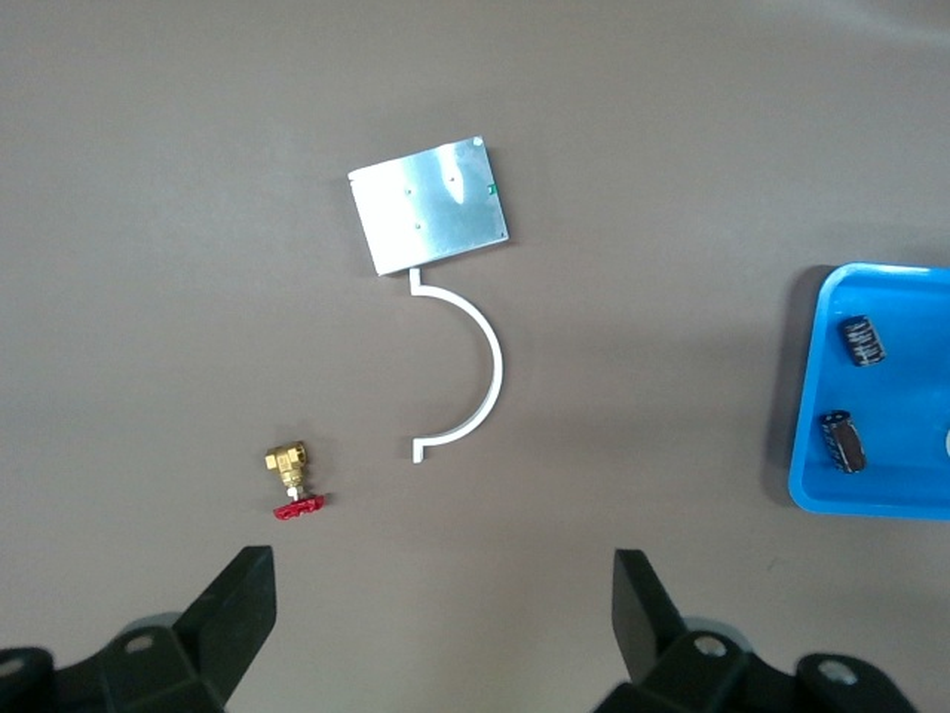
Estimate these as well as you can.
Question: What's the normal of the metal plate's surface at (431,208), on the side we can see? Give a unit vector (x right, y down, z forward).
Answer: x=0.02, y=0.15, z=-0.99

